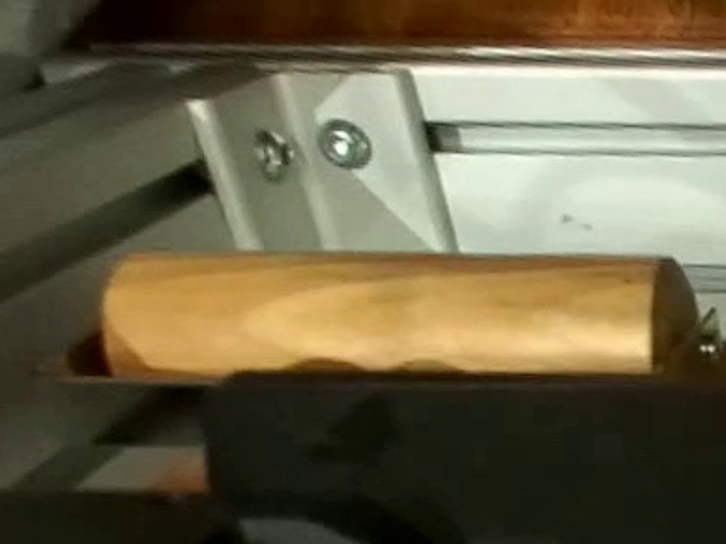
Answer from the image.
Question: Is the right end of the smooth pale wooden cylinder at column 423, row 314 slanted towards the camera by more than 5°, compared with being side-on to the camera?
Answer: yes

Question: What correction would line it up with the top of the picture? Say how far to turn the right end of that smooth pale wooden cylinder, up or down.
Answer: turn it 1° up

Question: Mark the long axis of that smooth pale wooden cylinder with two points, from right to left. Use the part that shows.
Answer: column 699, row 318 and column 96, row 309

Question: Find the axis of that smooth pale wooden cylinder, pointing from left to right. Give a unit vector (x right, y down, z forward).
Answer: x=0.90, y=-0.05, z=-0.43

